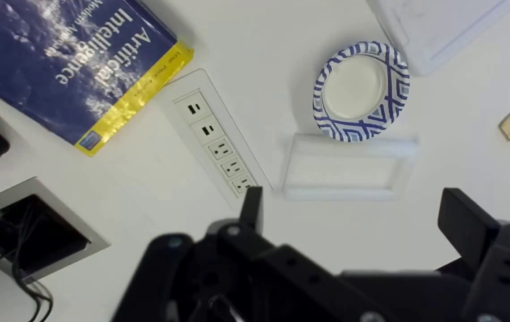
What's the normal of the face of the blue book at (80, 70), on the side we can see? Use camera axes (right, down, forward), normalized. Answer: (0.15, 0.50, -0.85)
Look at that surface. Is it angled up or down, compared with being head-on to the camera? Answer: down
